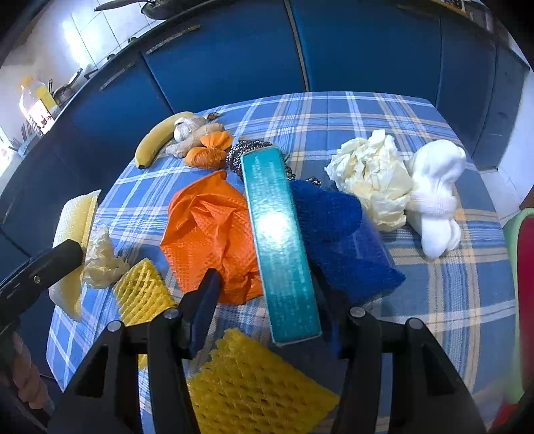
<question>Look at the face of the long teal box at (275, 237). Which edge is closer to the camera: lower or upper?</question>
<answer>the lower edge</answer>
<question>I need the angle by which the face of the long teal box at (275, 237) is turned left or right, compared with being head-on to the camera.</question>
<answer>left by 8°</answer>
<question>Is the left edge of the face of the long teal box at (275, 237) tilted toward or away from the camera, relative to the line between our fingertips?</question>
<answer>away from the camera</answer>
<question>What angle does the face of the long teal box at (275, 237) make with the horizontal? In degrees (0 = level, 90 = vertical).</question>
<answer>18°</answer>
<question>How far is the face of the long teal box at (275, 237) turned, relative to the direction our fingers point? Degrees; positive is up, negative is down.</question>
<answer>31</answer>
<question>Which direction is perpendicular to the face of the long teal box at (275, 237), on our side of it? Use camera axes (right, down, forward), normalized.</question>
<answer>[-0.17, -0.30, -0.94]</answer>
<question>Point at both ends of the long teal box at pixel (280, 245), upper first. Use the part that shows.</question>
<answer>(259, 148) and (299, 341)</answer>
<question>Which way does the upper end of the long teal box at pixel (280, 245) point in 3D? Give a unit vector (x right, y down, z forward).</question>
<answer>[-0.18, -0.93, 0.32]</answer>
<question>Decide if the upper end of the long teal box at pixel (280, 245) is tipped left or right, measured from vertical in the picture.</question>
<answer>left</answer>
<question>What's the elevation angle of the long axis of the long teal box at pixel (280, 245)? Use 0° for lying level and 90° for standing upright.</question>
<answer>18°</answer>
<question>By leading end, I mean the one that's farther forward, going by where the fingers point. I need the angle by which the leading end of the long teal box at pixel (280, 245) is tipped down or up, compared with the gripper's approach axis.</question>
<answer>up by 57°</answer>
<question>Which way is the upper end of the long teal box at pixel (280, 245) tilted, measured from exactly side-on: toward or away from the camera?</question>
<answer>away from the camera</answer>
